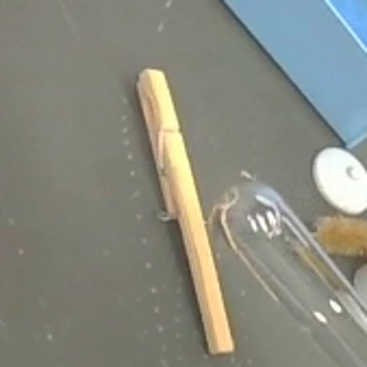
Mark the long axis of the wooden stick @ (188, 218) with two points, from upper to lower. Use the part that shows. (145, 70) and (227, 353)
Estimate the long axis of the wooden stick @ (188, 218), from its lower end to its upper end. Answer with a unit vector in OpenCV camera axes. (-0.23, -0.91, 0.35)
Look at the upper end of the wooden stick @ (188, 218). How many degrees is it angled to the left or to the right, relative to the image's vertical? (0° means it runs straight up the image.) 16° left
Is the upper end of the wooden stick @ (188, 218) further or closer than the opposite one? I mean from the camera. further
